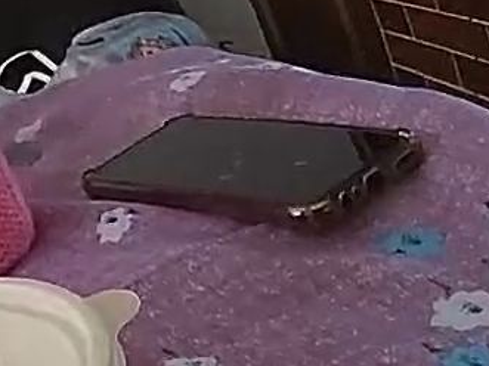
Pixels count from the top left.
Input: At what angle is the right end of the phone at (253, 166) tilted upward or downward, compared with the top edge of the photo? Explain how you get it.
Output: Ends: right (424, 170); left (80, 177)
Result: 1 degree up
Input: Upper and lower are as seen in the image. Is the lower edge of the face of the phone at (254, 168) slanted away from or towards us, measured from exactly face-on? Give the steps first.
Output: Normal (right, down, forward): [-0.31, -0.87, -0.37]
Result: towards
